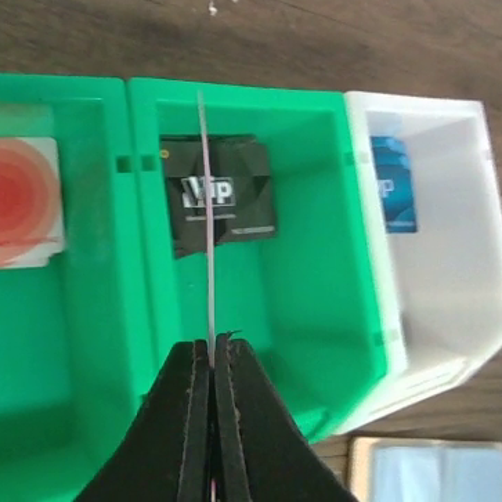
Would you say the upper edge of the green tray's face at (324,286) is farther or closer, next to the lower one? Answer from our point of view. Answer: Closer
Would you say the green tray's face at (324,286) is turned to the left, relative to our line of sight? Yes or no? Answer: Yes
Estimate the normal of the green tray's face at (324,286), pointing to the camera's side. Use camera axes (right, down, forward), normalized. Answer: (-0.78, 0.12, -0.61)
